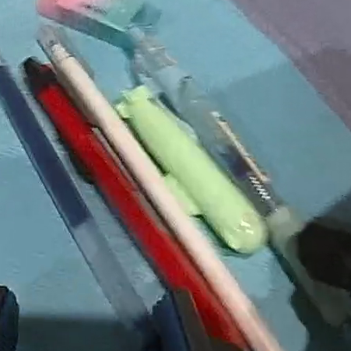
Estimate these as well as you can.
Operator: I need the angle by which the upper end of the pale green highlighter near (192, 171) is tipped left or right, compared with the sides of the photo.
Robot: 40 deg left
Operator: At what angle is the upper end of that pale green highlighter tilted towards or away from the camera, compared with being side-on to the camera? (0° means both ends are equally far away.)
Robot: 19 deg away from the camera
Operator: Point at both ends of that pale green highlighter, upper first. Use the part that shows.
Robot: (125, 92) and (257, 251)
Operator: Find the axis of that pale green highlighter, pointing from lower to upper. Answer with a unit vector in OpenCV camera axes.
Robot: [-0.60, -0.73, 0.33]
